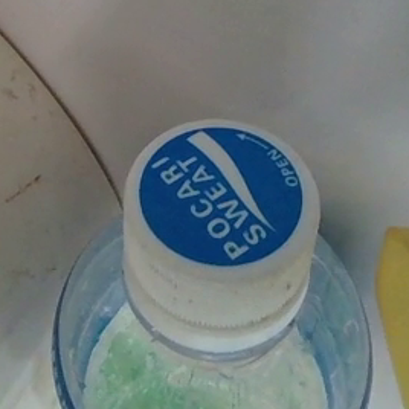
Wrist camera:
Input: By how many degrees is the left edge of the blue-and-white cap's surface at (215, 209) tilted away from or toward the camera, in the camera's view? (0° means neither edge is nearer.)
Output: away from the camera by 1 degree
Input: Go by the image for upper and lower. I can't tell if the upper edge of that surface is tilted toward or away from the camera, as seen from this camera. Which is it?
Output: away from the camera
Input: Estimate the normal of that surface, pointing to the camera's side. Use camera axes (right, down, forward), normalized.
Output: (-0.03, -0.43, -0.90)
